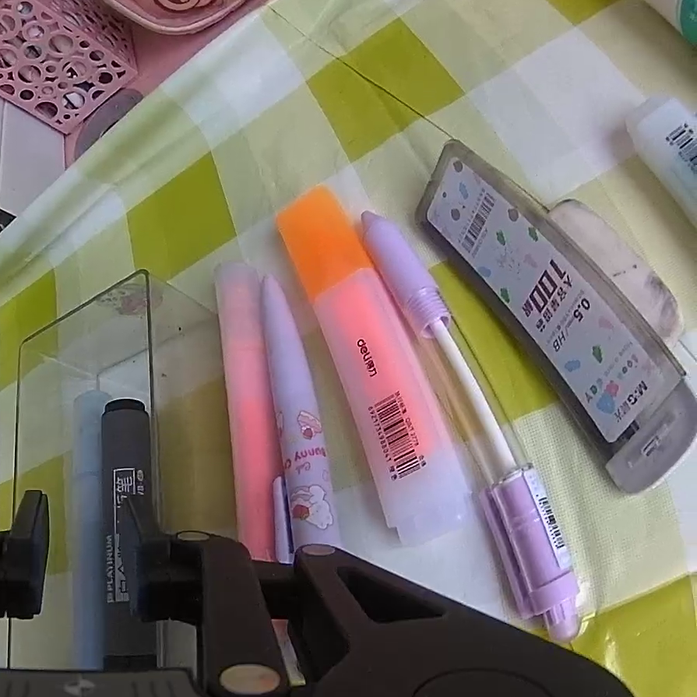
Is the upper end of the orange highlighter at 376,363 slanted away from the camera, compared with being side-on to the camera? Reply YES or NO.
YES
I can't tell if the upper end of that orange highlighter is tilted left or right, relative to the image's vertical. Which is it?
left
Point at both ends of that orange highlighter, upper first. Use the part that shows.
297,197 and 437,536
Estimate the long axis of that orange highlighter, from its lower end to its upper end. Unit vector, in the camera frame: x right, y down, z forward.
x=-0.34, y=-0.81, z=0.47
